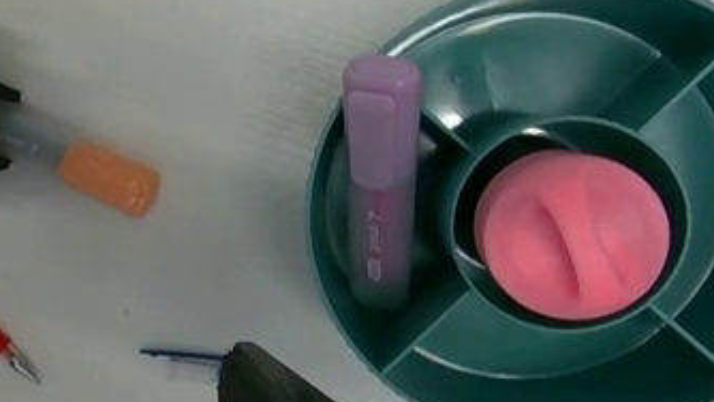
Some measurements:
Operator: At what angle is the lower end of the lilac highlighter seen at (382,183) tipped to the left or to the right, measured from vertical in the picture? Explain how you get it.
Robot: Ends: lower (380,310); upper (383,53)
Result: To the left by 1°
